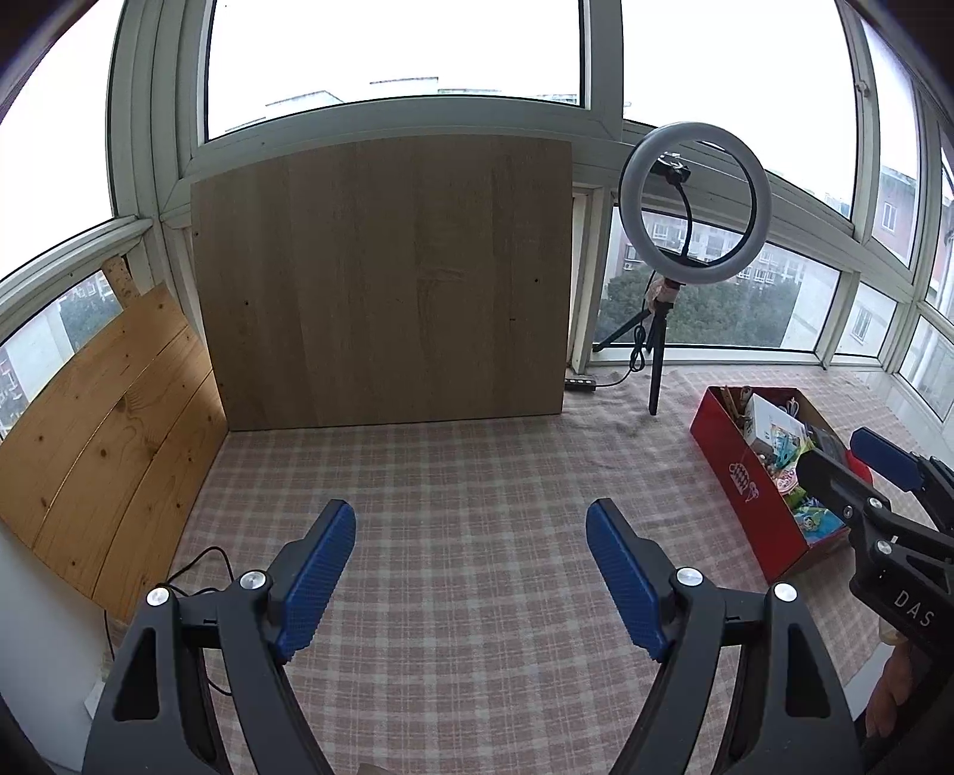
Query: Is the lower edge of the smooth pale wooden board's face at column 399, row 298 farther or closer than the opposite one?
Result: farther
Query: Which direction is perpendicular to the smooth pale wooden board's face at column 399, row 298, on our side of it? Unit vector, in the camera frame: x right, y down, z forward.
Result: x=0.11, y=0.39, z=-0.91
